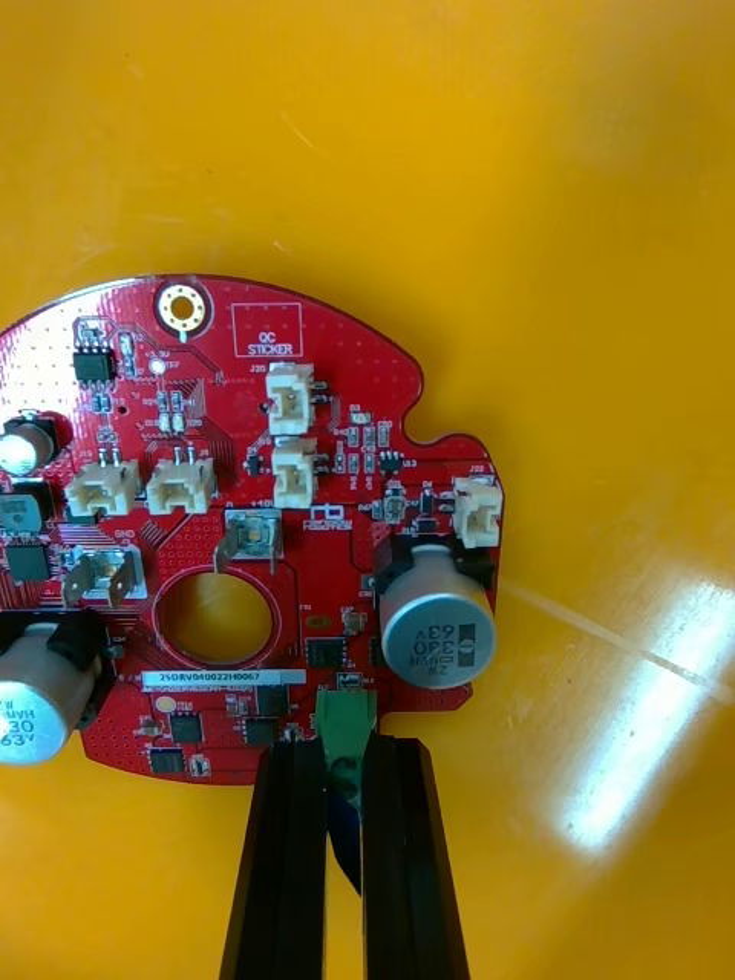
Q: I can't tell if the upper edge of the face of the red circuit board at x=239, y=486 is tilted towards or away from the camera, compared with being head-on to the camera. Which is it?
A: towards the camera
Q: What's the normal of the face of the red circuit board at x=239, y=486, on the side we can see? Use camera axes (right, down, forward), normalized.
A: x=0.07, y=0.34, z=-0.94
